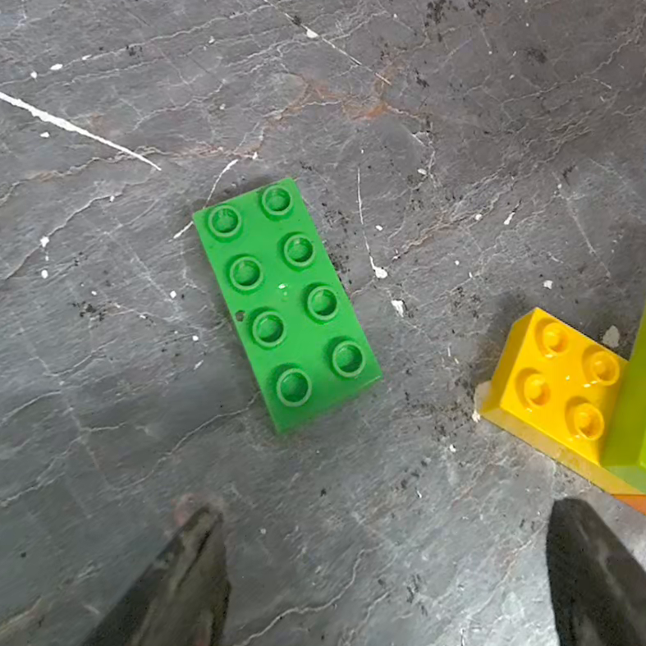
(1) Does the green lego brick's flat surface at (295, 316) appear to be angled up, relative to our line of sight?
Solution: Yes.
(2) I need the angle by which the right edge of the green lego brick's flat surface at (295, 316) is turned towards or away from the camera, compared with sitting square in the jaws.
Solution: Away by 11°.
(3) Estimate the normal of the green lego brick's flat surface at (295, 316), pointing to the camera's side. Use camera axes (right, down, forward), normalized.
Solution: [0.07, -0.26, -0.96]
